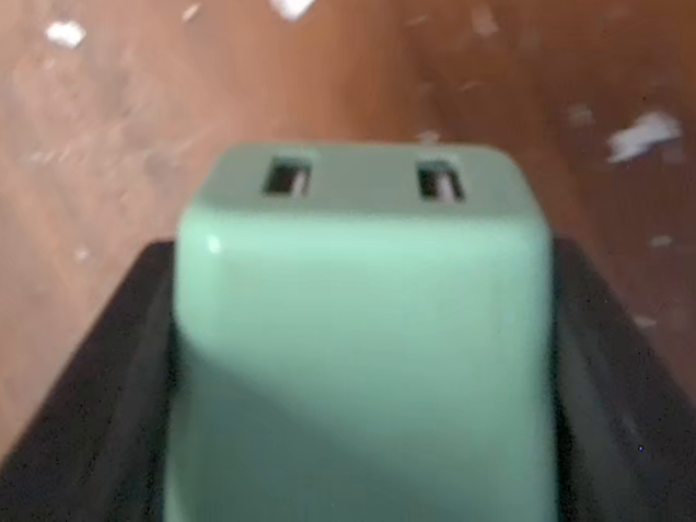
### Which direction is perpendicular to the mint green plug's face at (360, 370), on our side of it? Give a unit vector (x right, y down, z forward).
(0.03, 0.38, -0.92)

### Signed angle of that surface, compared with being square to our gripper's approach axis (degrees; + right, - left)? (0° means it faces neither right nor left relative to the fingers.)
0

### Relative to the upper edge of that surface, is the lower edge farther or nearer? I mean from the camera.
farther

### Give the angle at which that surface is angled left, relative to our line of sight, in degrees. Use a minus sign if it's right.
-3

